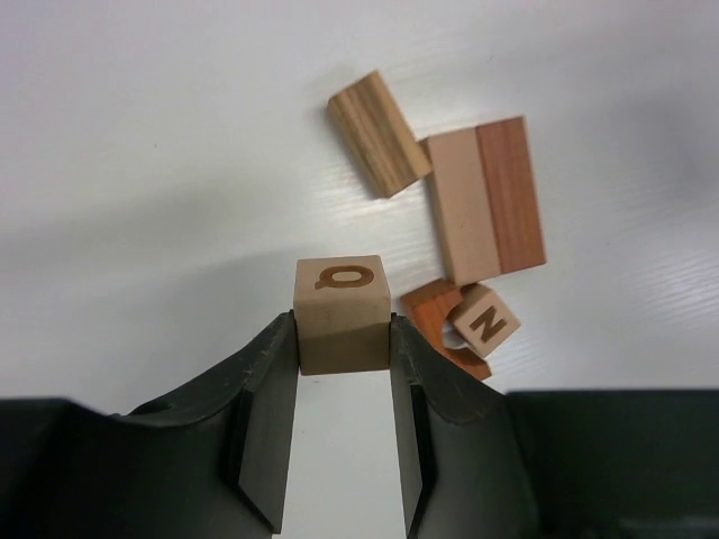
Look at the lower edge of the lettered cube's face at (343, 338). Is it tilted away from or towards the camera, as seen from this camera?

away

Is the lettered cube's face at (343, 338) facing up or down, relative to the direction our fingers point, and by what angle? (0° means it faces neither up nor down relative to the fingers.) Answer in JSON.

{"direction": "up", "degrees": 24}

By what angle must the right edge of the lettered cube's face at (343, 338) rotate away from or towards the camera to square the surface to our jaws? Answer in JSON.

{"turn": "towards", "degrees": 3}

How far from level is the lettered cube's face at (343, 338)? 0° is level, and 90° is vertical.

18°

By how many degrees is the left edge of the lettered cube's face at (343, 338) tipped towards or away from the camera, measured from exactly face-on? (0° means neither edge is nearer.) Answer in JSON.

{"direction": "towards", "degrees": 1}

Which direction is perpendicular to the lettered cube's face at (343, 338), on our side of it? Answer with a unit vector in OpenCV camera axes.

[0.05, 0.43, -0.90]

